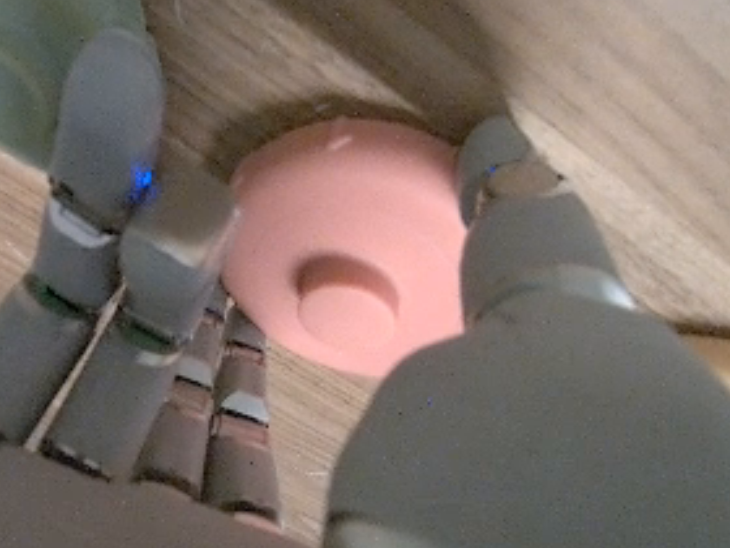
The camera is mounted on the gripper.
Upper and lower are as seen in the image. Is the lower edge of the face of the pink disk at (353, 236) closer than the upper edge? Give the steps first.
Normal (right, down, forward): x=-0.15, y=0.54, z=-0.83
Result: no
